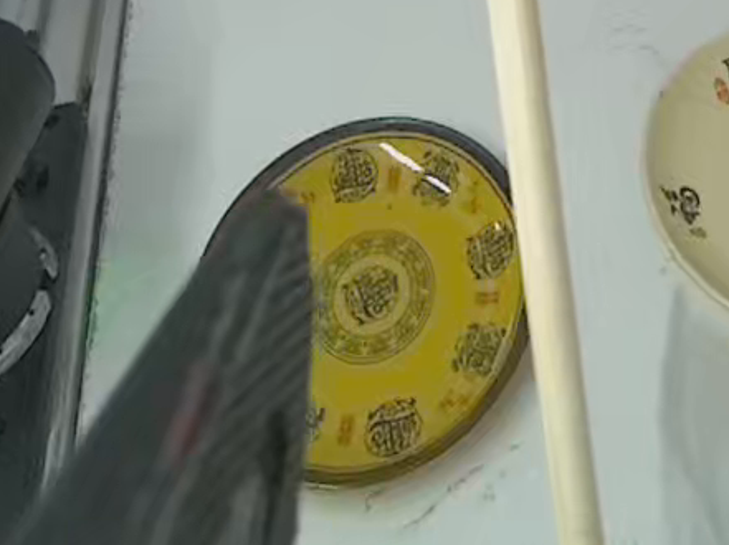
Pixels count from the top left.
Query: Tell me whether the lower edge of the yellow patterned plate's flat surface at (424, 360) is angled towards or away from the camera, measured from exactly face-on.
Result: towards
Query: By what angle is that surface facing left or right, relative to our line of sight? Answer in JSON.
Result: {"direction": "left", "degrees": 7}
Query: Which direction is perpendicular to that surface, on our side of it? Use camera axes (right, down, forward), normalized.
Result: x=-0.14, y=-0.56, z=-0.82
